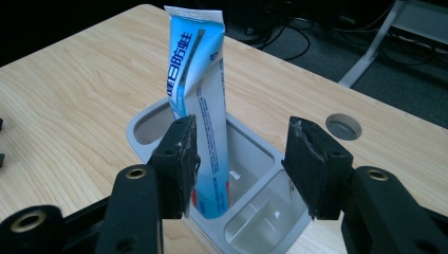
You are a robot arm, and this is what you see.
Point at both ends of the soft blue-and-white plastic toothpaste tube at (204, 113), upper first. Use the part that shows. (189, 4) and (220, 216)
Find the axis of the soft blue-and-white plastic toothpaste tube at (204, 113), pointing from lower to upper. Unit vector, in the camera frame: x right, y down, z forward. (-0.09, -0.85, -0.52)
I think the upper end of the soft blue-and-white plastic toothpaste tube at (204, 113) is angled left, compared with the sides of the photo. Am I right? Yes.
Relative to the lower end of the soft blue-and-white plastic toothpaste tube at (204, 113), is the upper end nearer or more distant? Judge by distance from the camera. Nearer.
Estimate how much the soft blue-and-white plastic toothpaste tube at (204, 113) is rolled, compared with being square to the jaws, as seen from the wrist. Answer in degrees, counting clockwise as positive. -6
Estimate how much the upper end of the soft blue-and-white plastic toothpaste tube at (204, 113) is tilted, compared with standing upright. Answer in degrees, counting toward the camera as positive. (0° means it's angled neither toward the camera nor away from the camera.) -20
